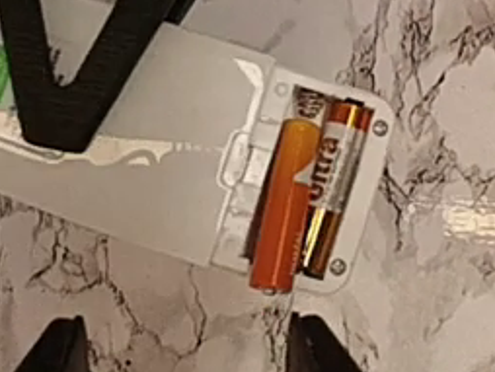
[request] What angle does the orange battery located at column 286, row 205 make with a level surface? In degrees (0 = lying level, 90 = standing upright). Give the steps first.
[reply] Ends: lower column 268, row 291; upper column 302, row 119
Axis, upper to lower (right, down, forward): [-0.20, 0.96, -0.21]
Up: [-0.26, -0.07, -0.96]
Result: 11°.
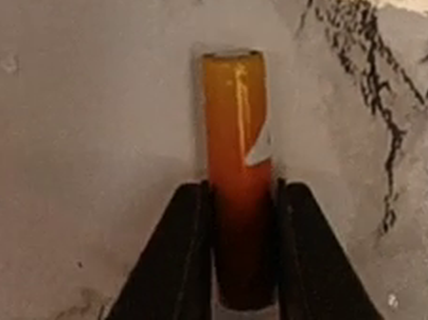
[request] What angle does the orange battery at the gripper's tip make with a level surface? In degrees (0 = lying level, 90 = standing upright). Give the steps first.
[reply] Ends: lower column 253, row 309; upper column 230, row 52
Axis, upper to lower (right, down, forward): [0.08, 0.95, 0.29]
Up: [-0.09, 0.29, -0.95]
Result: 0°.
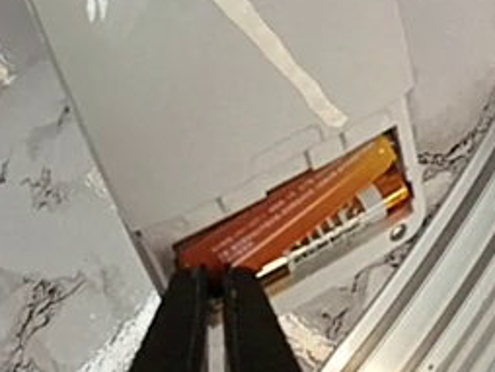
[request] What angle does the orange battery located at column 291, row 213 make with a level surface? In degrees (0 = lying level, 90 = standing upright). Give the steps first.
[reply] Ends: right column 395, row 148; left column 184, row 273
Axis, left to right (right, down, forward): [0.85, -0.48, 0.21]
Up: [0.34, 0.10, -0.93]
Result: 2°.
